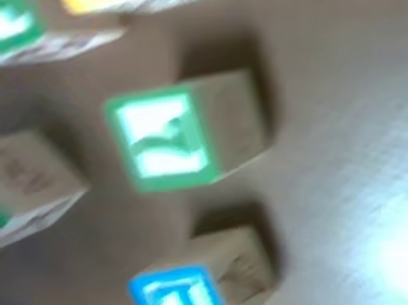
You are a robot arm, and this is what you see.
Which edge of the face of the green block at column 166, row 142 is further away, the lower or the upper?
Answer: the lower edge
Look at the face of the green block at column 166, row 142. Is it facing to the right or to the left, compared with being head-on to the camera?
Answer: to the left
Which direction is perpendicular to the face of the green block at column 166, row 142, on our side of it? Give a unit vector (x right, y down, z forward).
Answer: (-0.59, 0.29, -0.75)
